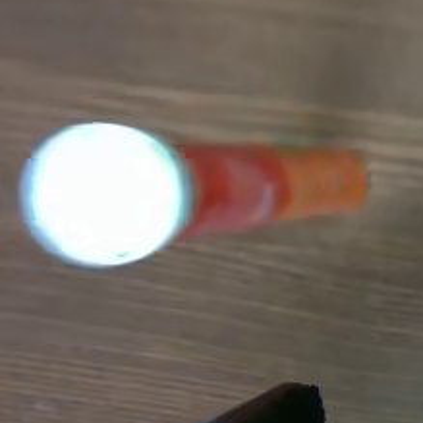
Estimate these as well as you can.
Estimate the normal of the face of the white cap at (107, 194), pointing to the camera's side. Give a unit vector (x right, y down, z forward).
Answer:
(-0.42, 0.09, -0.90)
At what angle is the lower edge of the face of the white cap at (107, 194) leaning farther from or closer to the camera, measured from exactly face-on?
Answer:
4 degrees farther from the camera
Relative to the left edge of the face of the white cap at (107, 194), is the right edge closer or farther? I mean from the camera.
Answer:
closer
